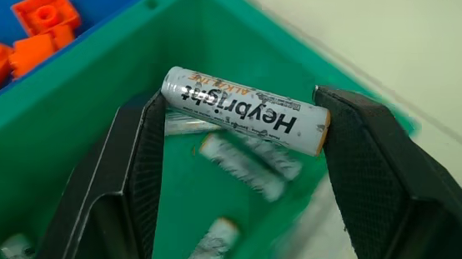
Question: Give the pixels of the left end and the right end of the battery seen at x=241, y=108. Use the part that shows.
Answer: x=163, y=81 and x=325, y=136

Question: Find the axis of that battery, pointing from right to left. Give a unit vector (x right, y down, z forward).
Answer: (-0.93, -0.33, 0.17)

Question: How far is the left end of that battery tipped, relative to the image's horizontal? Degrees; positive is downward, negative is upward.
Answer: -19

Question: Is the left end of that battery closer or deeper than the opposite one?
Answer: deeper

